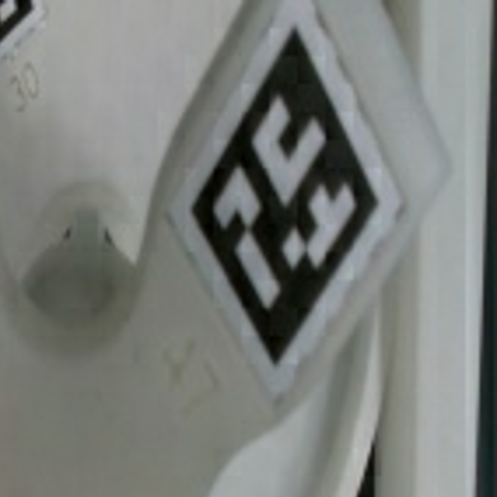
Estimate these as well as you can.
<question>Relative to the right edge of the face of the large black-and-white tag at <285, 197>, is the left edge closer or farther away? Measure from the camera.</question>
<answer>closer</answer>
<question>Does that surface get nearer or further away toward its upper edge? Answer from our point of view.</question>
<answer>nearer</answer>
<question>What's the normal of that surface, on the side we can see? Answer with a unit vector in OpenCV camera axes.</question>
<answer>[0.24, 0.19, -0.95]</answer>
